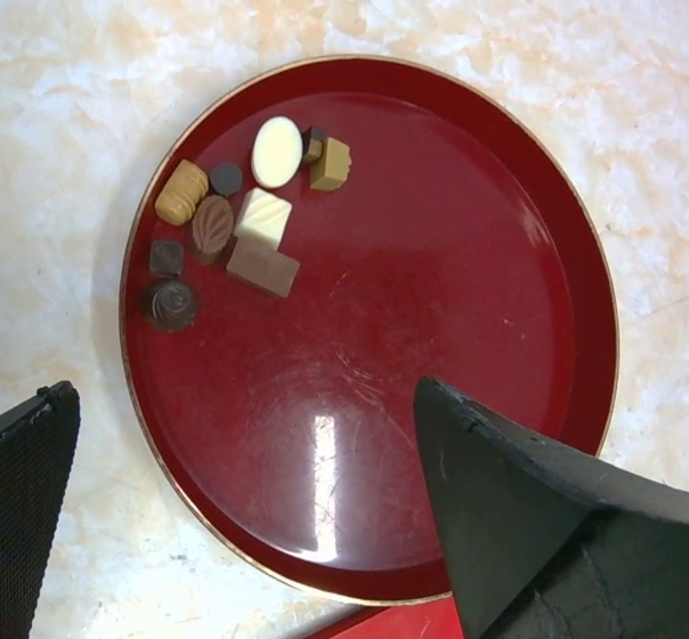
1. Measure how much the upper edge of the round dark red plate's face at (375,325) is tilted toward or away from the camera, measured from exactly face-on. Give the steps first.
Normal (right, down, forward): x=0.42, y=-0.12, z=-0.90
Result: Away by 7°.
